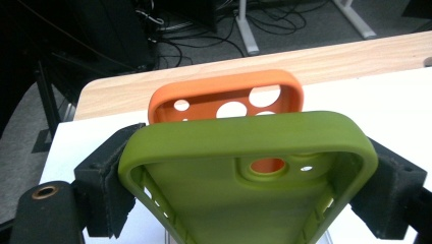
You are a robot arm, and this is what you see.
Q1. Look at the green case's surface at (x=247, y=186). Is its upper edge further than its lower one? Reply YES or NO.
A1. NO

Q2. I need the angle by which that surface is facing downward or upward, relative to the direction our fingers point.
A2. Downward by 24°.

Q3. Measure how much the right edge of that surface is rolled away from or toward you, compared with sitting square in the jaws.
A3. Away from me by 1°.

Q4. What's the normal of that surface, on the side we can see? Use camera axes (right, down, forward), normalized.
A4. x=0.01, y=0.66, z=-0.75

